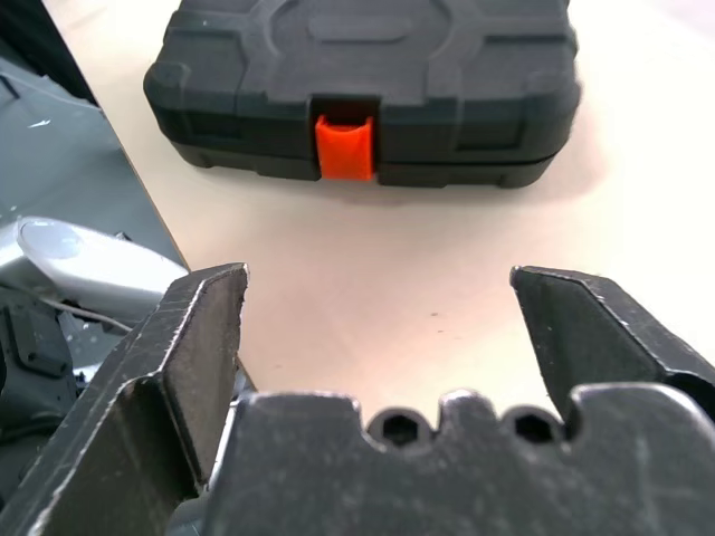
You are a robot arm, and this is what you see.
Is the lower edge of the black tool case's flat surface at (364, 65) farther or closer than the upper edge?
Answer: closer
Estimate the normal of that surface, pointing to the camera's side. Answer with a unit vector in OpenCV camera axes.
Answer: (-0.07, -0.44, -0.89)
